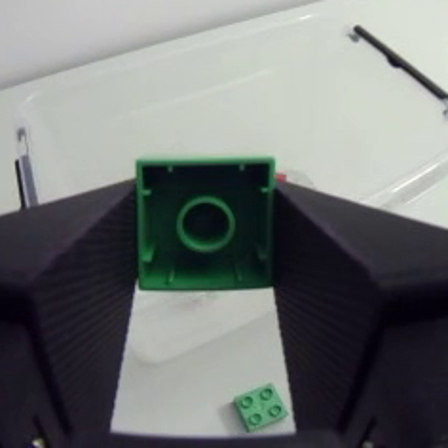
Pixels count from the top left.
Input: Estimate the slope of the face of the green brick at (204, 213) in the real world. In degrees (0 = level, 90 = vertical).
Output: 51 deg
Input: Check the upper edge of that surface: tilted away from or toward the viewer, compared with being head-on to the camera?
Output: toward
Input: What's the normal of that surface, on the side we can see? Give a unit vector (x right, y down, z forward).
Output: (0.03, 0.31, -0.95)
